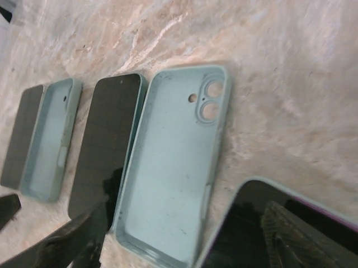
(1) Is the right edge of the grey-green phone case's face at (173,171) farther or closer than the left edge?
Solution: Closer
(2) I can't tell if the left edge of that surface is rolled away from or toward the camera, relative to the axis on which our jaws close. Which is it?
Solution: Away
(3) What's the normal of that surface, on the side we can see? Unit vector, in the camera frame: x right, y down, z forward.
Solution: (-0.52, -0.22, -0.82)
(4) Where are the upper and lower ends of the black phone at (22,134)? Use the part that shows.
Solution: (35,83) and (8,188)
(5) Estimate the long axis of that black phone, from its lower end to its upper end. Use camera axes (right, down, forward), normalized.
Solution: (0.10, -0.97, 0.20)
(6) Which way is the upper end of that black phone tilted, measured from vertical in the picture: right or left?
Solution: Right
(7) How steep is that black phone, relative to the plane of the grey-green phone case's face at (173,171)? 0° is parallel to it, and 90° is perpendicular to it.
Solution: 0 degrees
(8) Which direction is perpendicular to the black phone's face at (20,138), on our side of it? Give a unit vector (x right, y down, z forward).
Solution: (-0.52, -0.22, -0.82)
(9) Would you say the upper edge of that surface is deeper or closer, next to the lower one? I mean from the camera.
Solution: Deeper
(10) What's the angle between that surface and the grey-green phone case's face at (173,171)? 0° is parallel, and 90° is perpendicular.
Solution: 0 degrees
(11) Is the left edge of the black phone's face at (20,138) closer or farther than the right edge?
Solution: Farther
